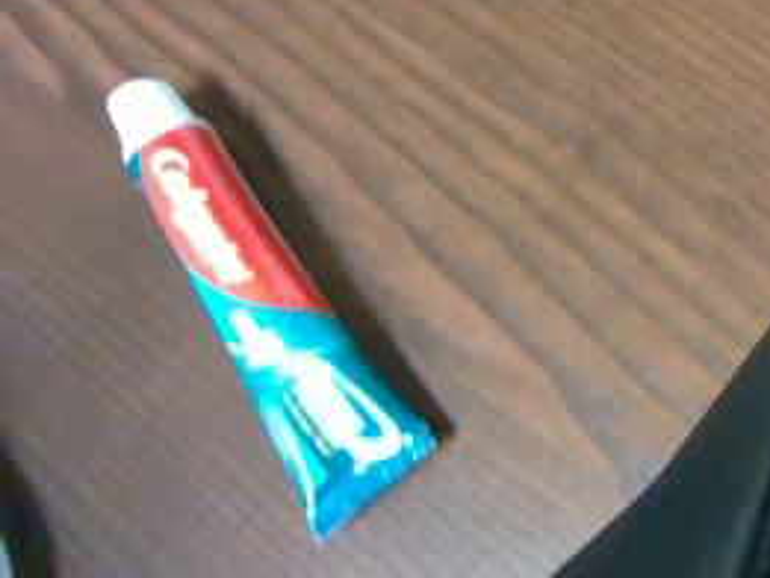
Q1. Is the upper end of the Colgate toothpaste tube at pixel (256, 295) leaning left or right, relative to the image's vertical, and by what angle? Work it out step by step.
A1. Ends: upper (132, 80); lower (376, 502)
Result: left by 30 degrees

